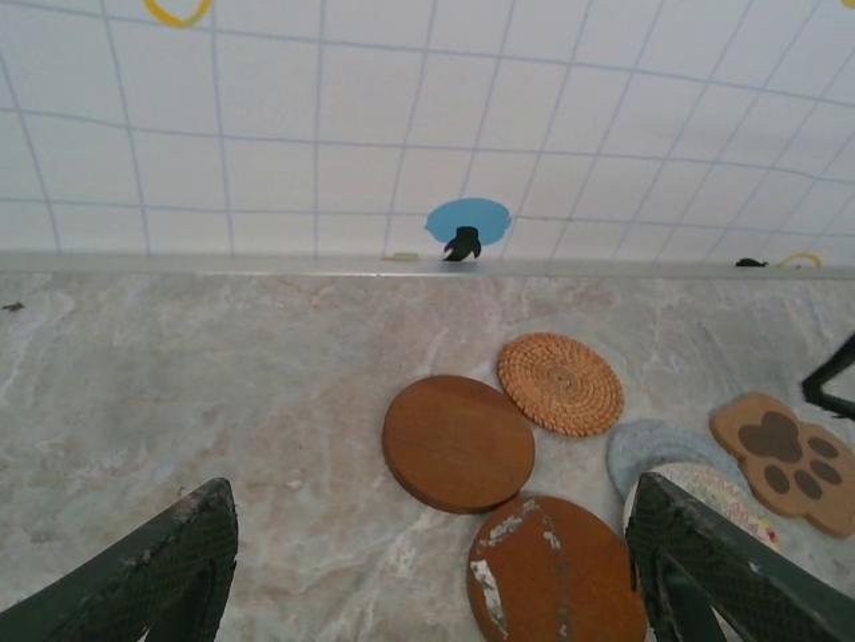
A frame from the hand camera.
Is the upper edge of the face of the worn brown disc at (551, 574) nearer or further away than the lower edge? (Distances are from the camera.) further away
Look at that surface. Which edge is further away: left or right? right
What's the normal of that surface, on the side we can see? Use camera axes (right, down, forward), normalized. (0.18, -0.70, -0.69)
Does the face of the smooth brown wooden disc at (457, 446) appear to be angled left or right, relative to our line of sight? right
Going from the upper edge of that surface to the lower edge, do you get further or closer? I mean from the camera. closer
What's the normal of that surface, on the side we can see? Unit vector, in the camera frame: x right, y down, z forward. (0.17, -0.70, -0.69)
